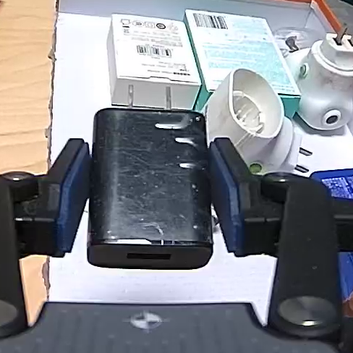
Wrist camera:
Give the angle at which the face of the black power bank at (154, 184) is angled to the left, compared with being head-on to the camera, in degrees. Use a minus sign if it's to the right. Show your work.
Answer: Normal (right, down, forward): (0.08, -0.53, -0.84)
Result: -3
